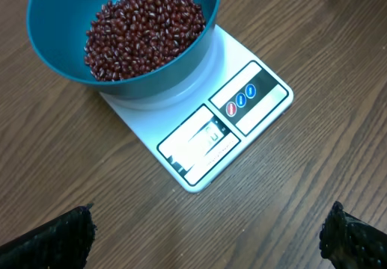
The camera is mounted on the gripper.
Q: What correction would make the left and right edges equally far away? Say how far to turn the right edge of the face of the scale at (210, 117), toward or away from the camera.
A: turn it away from the camera by 2°
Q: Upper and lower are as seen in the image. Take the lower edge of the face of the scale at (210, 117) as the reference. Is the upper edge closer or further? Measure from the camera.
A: further
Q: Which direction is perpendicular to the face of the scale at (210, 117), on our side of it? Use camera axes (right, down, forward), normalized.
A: (-0.11, -0.22, -0.97)
